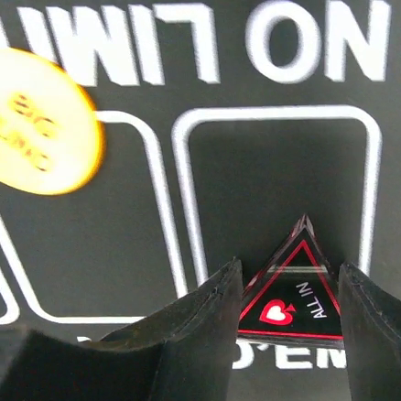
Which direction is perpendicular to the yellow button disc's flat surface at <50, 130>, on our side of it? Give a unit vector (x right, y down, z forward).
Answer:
[-0.22, 0.37, -0.90]
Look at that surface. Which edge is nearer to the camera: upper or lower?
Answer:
Upper
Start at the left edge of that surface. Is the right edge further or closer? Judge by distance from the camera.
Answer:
Closer
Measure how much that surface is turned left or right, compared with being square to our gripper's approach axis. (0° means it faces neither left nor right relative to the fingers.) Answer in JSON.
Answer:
{"direction": "right", "degrees": 1}
